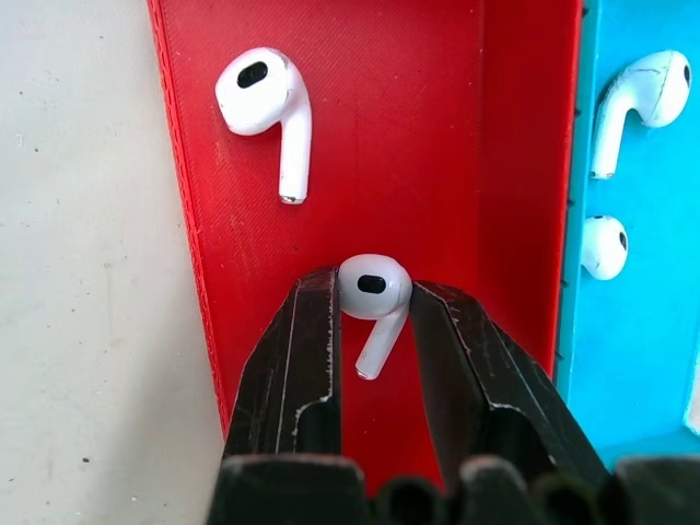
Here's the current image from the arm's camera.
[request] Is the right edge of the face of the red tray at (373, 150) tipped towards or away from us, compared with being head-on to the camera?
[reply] away from us
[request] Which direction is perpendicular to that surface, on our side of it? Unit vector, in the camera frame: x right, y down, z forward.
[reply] [0.21, 0.26, -0.94]
